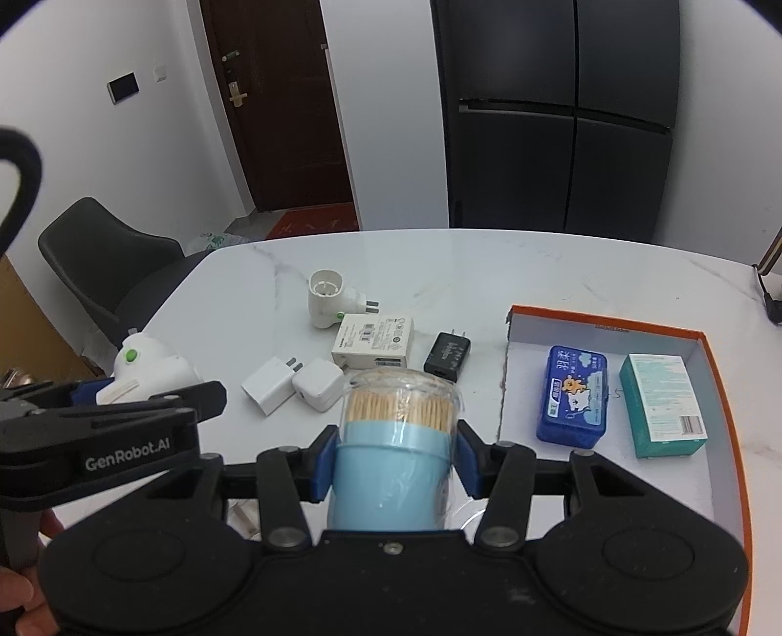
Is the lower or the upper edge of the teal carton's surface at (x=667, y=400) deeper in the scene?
upper
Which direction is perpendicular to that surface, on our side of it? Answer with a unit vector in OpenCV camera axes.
[-0.12, -0.72, -0.68]
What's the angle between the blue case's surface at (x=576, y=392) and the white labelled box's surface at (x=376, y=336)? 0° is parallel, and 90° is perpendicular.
1 deg
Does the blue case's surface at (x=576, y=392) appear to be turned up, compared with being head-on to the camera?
yes
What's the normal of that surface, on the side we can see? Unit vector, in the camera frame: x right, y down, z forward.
[-0.14, -0.72, -0.68]
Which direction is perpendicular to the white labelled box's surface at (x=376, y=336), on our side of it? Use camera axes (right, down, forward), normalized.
[-0.13, -0.72, -0.69]
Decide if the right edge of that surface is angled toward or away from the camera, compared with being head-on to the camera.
toward
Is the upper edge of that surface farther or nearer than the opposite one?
farther
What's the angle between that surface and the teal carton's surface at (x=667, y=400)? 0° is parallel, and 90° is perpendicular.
1 deg
